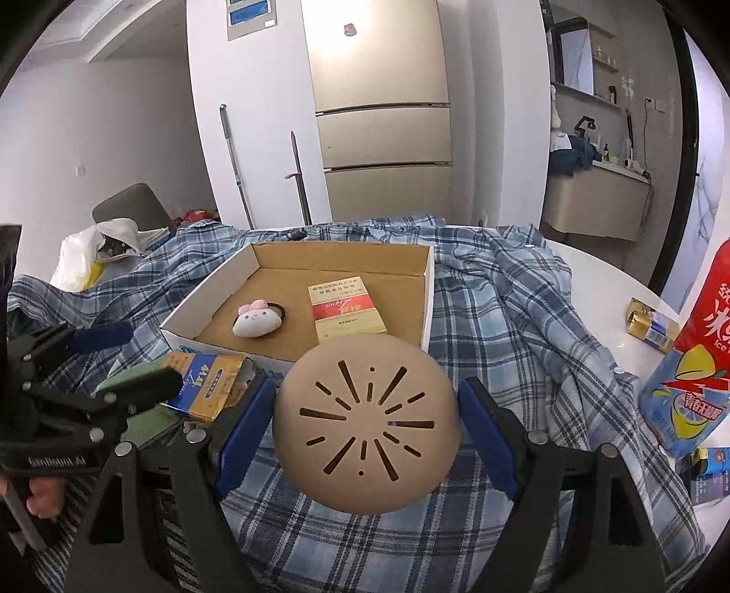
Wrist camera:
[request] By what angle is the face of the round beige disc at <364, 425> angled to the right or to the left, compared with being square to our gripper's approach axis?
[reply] 1° to the left
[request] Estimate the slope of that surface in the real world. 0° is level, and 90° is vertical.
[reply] 23°
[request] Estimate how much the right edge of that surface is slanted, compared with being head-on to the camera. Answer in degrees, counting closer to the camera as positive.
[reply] 0
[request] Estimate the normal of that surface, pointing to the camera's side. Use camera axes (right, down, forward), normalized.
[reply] [0.00, -0.52, -0.85]
